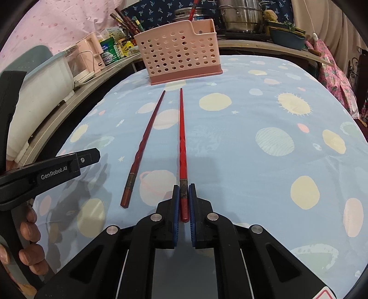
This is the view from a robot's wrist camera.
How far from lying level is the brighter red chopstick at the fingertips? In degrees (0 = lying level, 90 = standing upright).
1 deg
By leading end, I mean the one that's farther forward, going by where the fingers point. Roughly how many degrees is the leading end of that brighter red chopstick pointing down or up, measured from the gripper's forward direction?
up by 34 deg
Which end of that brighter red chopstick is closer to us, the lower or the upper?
lower
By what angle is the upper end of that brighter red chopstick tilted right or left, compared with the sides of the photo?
left by 2 deg
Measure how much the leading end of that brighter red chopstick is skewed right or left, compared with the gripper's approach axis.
left by 2 deg
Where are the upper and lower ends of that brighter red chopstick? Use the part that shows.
<181, 88> and <184, 222>
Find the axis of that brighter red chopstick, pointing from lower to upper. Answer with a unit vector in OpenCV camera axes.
x=-0.03, y=-0.73, z=0.68
